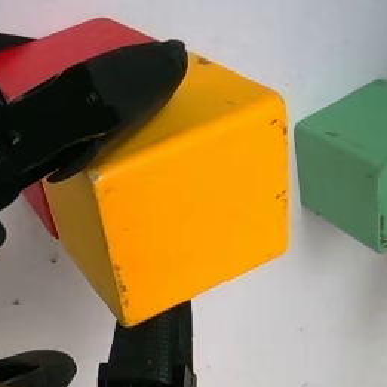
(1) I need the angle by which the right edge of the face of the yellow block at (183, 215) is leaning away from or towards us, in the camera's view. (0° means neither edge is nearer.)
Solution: Away by 35 deg
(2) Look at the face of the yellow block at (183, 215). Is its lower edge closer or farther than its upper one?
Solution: Farther
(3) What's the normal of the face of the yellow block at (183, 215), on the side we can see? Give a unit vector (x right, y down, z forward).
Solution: x=0.54, y=0.40, z=-0.74
